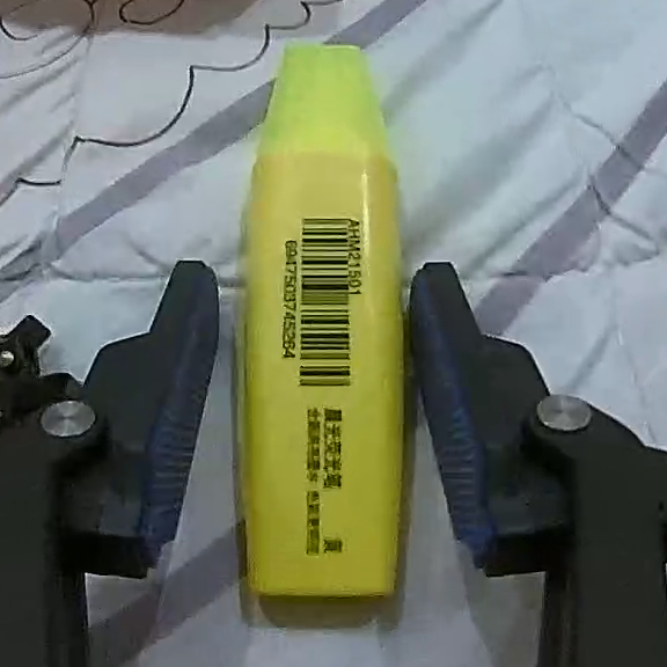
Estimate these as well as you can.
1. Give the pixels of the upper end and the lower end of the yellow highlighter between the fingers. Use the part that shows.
column 327, row 45 and column 319, row 597
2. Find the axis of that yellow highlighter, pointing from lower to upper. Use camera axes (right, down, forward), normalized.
x=0.01, y=-0.96, z=0.26
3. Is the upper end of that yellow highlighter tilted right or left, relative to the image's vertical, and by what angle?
1 deg right
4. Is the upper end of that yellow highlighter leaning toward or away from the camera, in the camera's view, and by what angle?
19 deg away
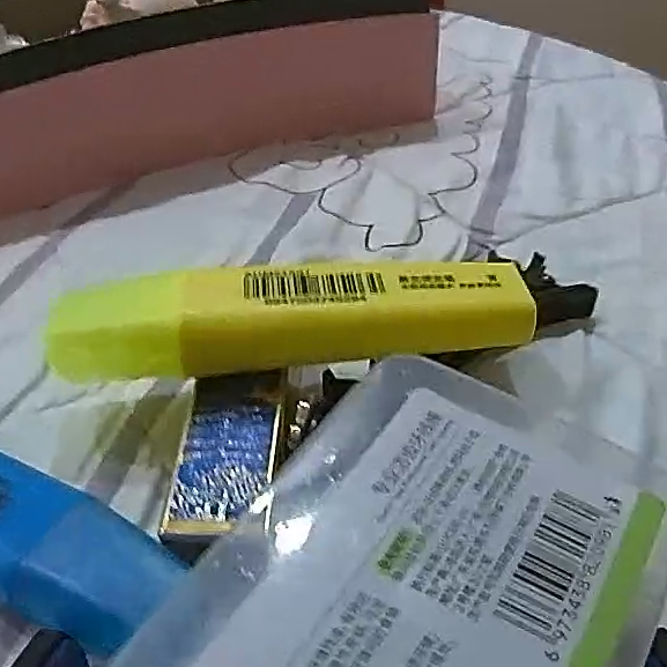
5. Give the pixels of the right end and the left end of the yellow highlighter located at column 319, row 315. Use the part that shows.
column 596, row 302 and column 43, row 342
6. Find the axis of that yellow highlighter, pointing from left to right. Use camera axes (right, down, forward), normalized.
x=0.99, y=-0.07, z=0.13
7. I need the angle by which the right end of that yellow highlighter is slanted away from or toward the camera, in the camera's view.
7 deg away
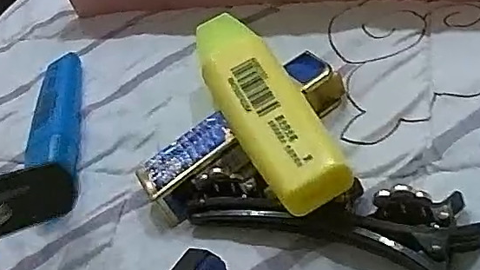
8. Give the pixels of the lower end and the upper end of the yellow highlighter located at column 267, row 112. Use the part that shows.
column 331, row 202 and column 207, row 19
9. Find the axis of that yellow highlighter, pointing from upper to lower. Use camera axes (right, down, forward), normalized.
x=0.34, y=0.58, z=-0.74
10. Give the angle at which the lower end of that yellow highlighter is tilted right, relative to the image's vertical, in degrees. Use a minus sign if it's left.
34
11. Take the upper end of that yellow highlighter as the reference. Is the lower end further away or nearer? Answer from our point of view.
Nearer
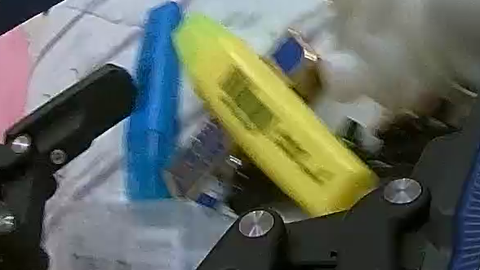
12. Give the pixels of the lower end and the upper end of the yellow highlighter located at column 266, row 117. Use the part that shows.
column 356, row 208 and column 186, row 16
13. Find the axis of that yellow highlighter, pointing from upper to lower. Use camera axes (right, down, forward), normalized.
x=0.50, y=0.58, z=-0.65
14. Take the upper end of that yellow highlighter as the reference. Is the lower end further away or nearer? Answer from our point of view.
Nearer
